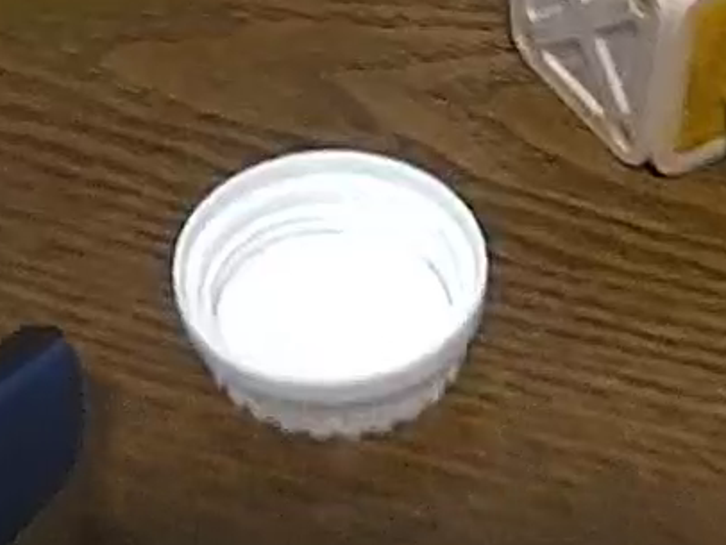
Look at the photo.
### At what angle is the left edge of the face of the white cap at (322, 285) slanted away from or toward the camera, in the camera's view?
6° away from the camera

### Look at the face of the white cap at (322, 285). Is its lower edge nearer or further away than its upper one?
nearer

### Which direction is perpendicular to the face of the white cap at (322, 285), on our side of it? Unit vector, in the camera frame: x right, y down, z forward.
x=-0.06, y=-0.58, z=-0.82

